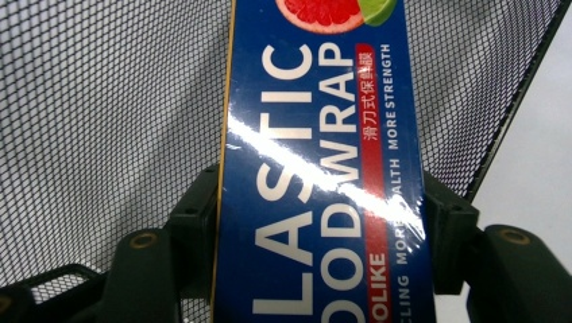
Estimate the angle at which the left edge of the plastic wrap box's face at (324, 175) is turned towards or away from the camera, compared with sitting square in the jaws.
Away by 3 degrees
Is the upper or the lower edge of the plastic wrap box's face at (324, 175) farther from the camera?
Upper
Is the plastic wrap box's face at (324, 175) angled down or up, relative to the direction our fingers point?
Up
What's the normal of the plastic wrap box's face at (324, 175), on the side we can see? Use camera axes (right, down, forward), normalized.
x=-0.05, y=-0.27, z=-0.96
